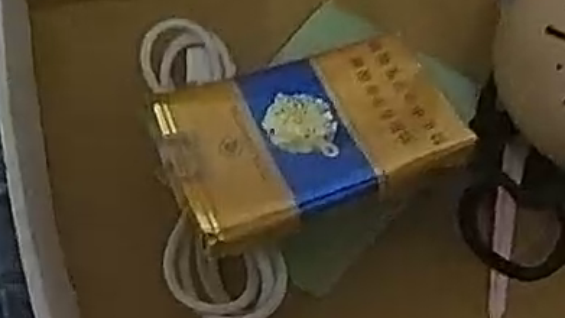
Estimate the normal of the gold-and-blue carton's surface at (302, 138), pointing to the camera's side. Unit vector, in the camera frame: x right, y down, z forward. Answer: [0.06, -0.47, -0.88]
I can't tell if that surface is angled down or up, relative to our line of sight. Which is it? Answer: up
